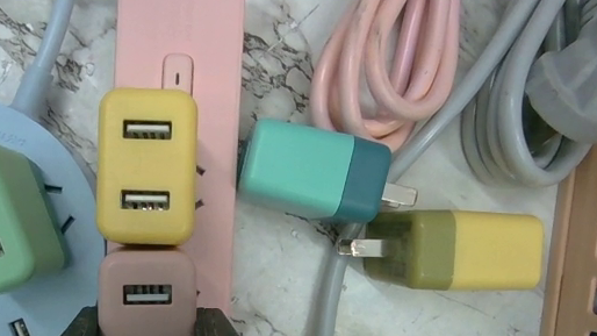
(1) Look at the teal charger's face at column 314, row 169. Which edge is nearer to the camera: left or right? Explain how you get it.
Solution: Normal (right, down, forward): [0.20, -0.13, -0.97]
Result: left
